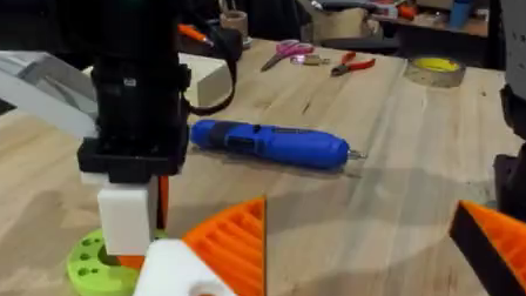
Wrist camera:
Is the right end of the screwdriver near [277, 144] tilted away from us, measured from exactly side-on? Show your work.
Ends: right [365, 157]; left [190, 131]
Axis, left to right (right, down, forward): (0.95, 0.14, -0.28)
Result: no

